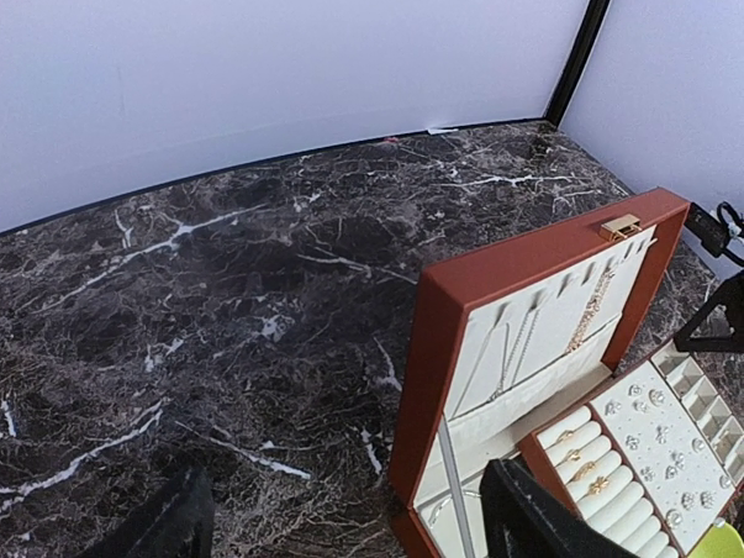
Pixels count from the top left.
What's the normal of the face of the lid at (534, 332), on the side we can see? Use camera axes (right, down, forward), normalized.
x=0.50, y=0.51, z=-0.70
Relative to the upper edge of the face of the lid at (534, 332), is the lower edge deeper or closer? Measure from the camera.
Deeper.
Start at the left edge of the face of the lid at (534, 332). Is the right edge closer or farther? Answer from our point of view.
Farther.
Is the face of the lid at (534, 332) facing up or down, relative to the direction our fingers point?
Down.
